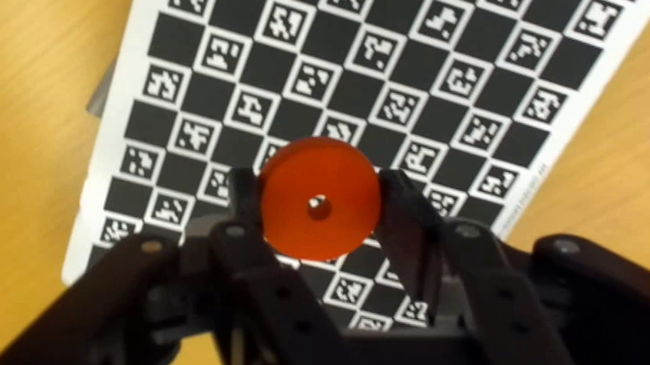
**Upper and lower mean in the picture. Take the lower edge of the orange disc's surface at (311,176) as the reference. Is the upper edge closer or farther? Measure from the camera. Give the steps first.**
Normal (right, down, forward): (0.09, 0.35, -0.93)
Result: Closer

